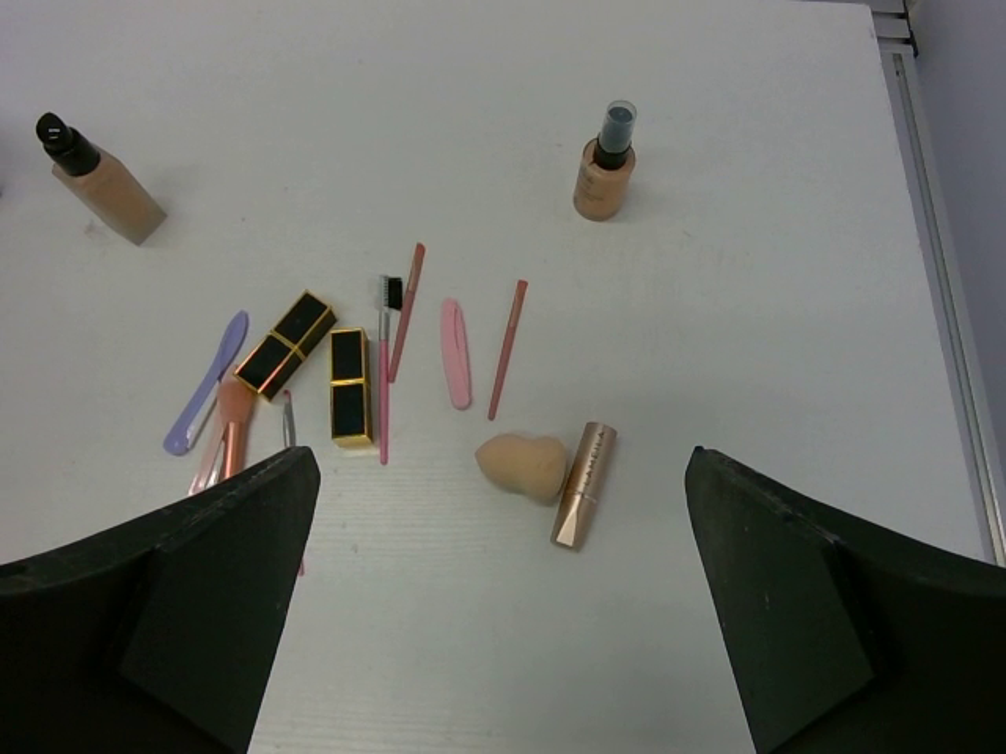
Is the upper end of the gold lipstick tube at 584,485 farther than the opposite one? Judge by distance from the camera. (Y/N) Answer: Y
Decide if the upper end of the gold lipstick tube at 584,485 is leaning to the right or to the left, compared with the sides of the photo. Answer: to the right
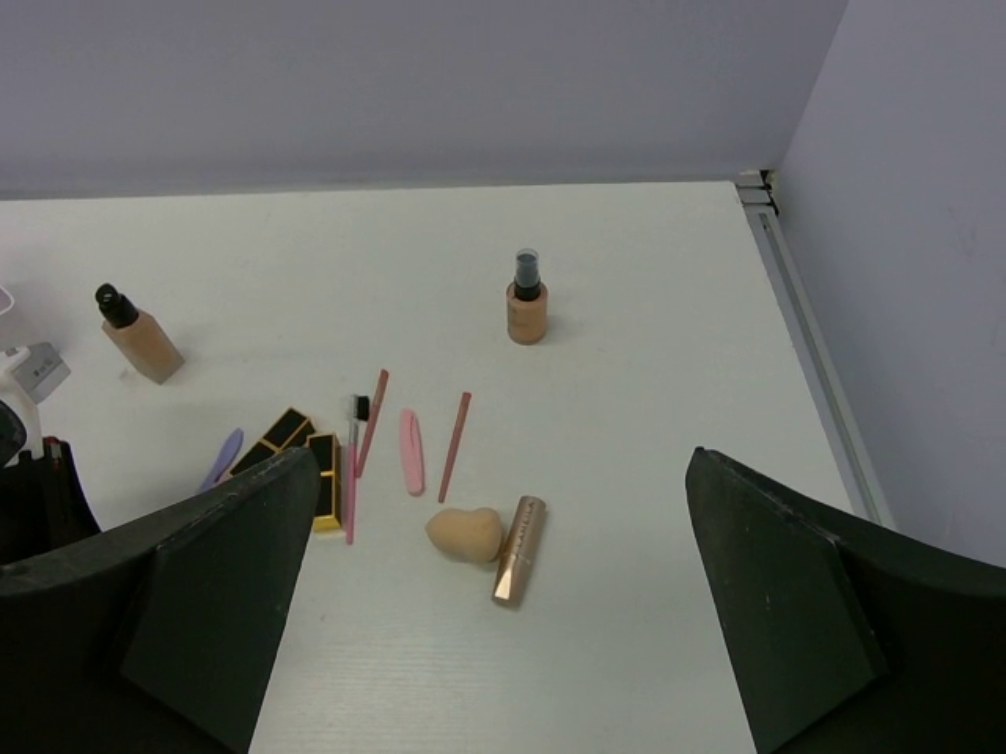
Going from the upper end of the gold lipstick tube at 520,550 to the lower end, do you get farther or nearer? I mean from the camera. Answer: nearer
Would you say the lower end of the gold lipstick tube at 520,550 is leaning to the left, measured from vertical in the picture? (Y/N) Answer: Y
